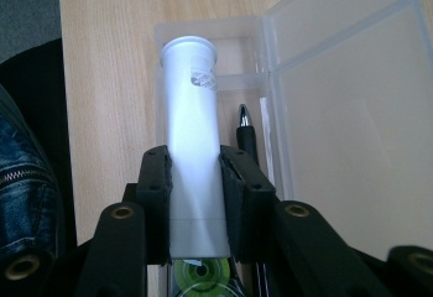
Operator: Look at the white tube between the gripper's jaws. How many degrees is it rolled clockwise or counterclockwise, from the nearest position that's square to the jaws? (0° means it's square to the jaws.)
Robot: 0°
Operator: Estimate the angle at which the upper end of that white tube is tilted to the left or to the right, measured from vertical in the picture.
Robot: left by 1°
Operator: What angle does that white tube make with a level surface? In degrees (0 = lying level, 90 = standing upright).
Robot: 6°
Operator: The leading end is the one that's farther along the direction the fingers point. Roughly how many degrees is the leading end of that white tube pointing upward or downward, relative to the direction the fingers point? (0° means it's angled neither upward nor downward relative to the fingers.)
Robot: up by 53°
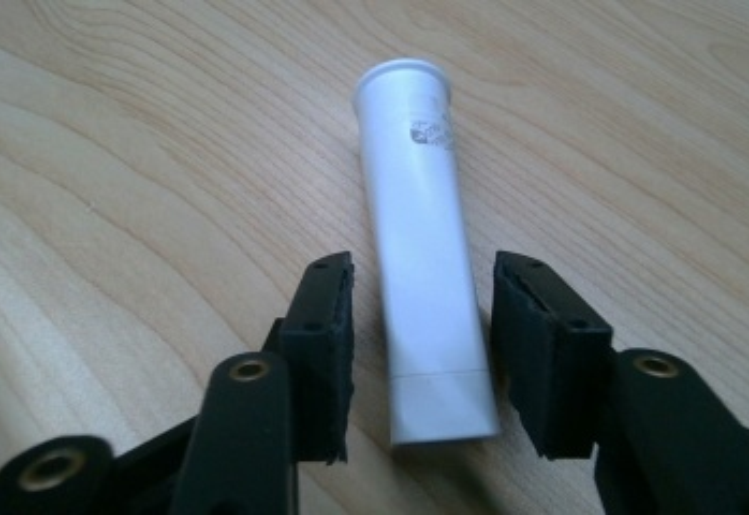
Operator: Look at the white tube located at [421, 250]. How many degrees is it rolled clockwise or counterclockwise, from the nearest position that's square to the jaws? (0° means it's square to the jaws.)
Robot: CCW by 7°
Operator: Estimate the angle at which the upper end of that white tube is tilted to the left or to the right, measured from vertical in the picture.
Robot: left by 7°
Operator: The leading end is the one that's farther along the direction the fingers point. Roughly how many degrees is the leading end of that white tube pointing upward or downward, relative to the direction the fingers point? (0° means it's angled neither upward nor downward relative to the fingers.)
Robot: up by 48°
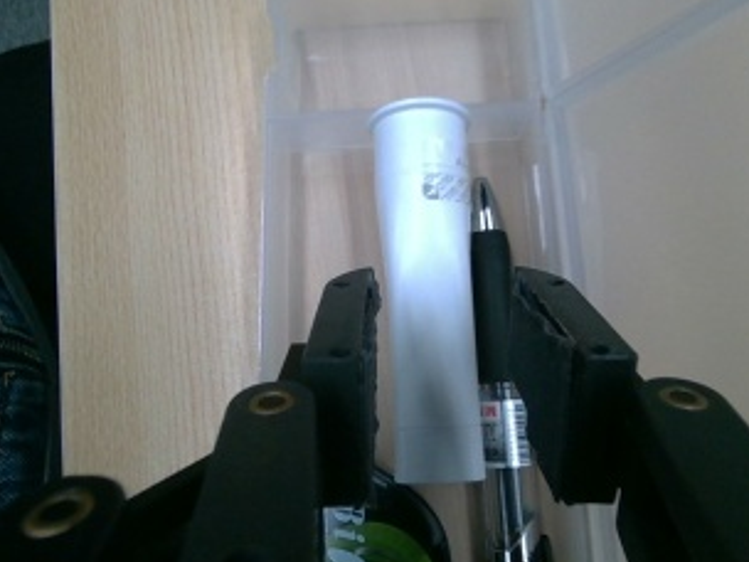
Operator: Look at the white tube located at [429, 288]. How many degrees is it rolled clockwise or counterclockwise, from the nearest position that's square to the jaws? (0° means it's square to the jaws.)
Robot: CCW by 3°
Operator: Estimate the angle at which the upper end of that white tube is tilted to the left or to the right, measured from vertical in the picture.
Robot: left by 3°
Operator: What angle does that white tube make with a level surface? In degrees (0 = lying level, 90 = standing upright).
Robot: 4°
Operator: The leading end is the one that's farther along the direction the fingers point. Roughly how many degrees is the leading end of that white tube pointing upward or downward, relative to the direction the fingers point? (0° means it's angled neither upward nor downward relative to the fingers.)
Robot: up by 64°
